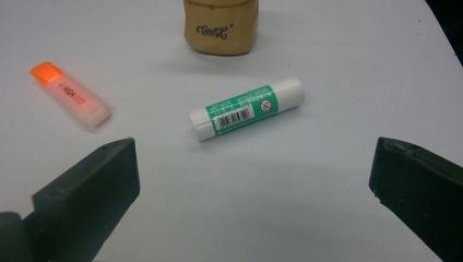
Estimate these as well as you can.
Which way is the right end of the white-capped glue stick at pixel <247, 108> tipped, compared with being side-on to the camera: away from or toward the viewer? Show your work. Ends: right <303, 88>; left <193, 127>
Axis, left to right (right, down, forward): (0.93, -0.35, 0.15)
Result: Away.
